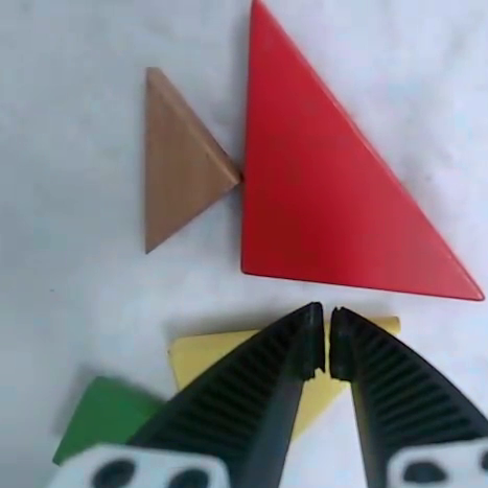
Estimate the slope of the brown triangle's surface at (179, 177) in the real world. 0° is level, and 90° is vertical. 3°
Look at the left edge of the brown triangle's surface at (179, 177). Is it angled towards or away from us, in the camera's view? away
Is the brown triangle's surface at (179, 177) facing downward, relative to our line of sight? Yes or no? yes
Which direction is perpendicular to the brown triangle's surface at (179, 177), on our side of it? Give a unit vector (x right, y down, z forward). [-0.31, 0.32, -0.90]
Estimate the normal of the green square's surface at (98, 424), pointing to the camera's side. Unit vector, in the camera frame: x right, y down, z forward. [-0.18, 0.31, -0.93]
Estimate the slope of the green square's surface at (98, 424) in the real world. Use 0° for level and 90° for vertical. 4°
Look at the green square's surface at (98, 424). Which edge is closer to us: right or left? right
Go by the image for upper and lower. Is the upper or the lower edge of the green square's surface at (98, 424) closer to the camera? upper
